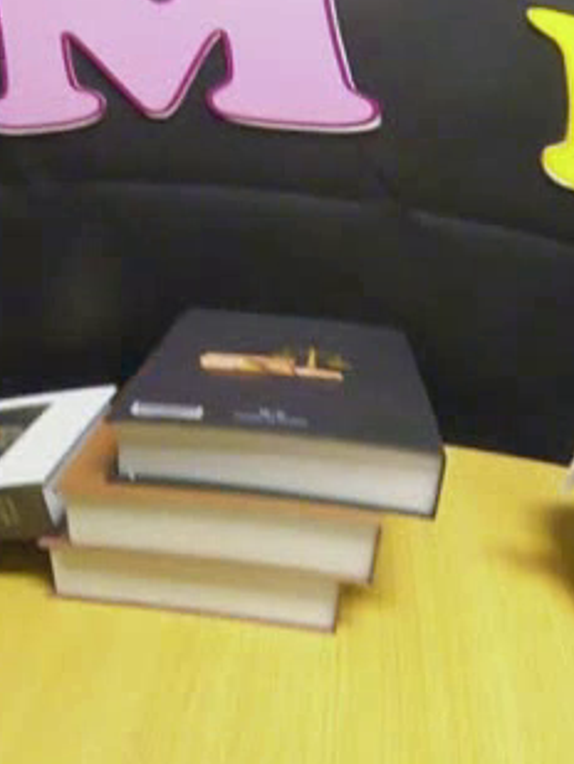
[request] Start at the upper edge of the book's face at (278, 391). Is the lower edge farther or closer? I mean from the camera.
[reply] closer
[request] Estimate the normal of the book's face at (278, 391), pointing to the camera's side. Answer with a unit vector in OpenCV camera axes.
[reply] [0.08, -0.95, -0.31]
